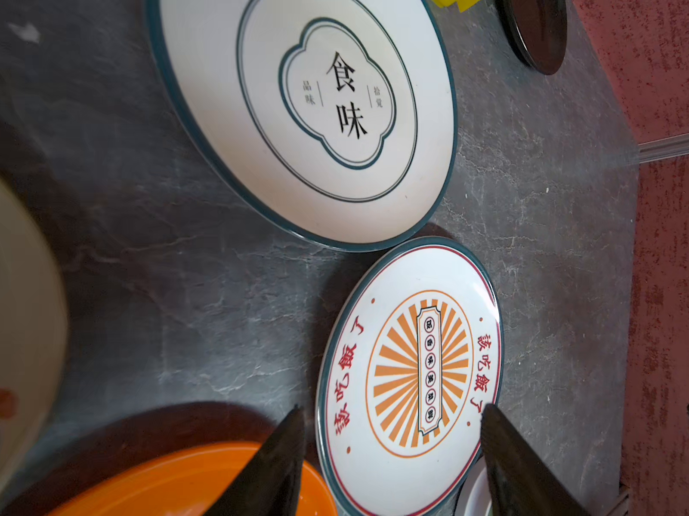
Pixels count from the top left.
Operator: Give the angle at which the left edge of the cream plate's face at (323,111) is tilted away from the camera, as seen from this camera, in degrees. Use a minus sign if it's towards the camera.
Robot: -30
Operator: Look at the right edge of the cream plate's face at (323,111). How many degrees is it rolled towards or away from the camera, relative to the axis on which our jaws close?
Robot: 40° away from the camera
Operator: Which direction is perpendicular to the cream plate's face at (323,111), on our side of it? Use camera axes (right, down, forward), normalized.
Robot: x=0.51, y=-0.01, z=-0.86
